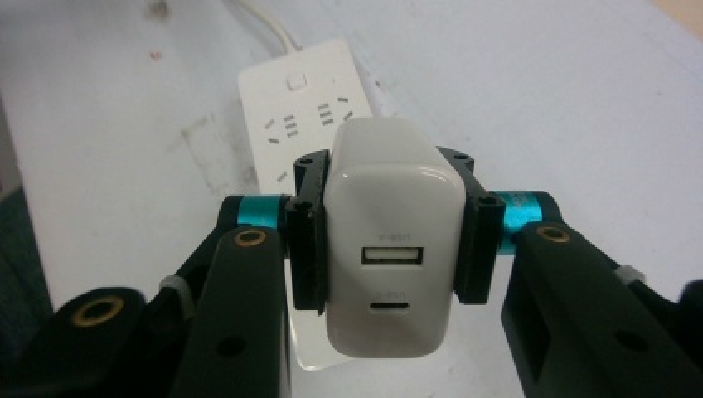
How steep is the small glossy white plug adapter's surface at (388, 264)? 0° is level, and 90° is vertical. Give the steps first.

Normal (right, down, forward): x=-0.02, y=0.37, z=-0.93
Up: x=-0.14, y=-0.31, z=-0.94
Result: 40°

